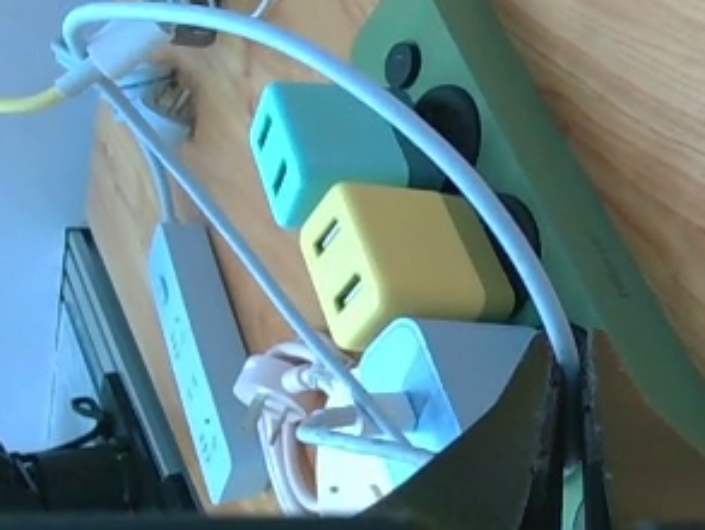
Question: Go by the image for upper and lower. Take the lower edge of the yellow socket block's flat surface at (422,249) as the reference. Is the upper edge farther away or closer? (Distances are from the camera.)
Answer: Farther away.

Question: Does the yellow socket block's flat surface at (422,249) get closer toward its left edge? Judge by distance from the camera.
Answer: Yes.

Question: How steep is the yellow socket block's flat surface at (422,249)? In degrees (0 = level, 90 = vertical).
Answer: 84 degrees.

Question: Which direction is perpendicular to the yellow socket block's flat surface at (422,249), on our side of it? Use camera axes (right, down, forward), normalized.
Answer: x=0.23, y=-0.60, z=-0.76

